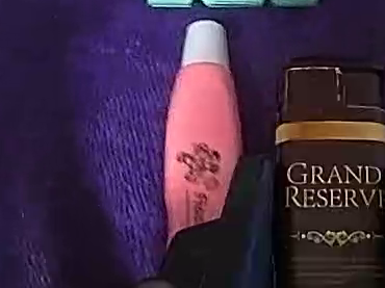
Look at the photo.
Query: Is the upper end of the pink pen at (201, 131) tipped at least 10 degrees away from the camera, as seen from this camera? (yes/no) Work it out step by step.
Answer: Ends: upper (209, 20); lower (196, 241)
Axis, lower to upper (right, down, forward): (0.07, -0.94, 0.32)
Result: yes
